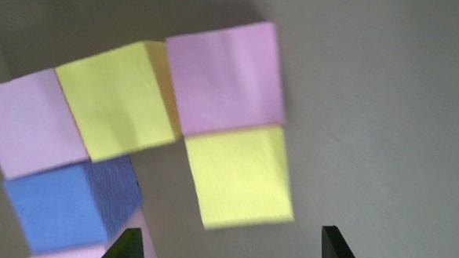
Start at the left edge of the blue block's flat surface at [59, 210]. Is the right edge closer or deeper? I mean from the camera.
Closer.

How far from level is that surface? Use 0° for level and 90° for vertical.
0 degrees.

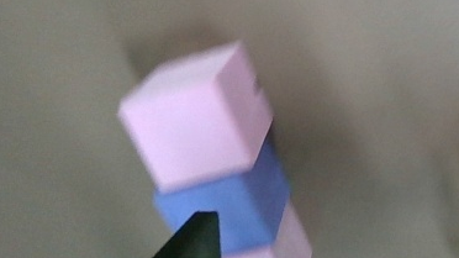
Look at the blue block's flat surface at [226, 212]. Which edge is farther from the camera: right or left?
The left edge.

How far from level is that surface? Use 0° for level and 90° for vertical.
4 degrees.

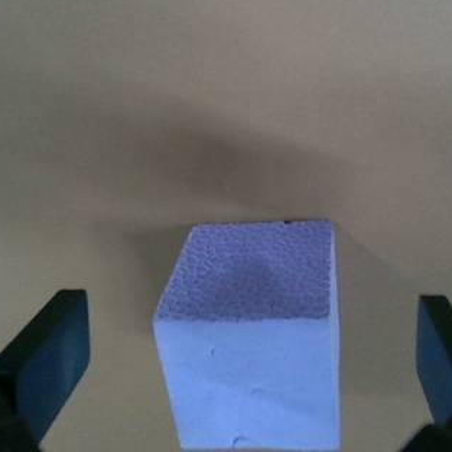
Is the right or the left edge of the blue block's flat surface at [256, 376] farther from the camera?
The left edge.

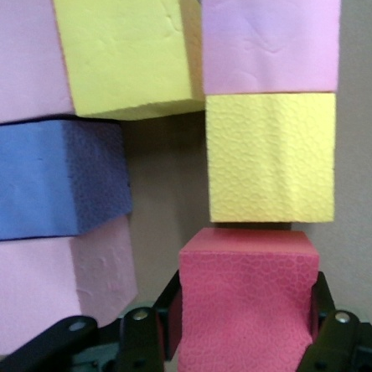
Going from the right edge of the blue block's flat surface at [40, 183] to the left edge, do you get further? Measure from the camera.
Yes.

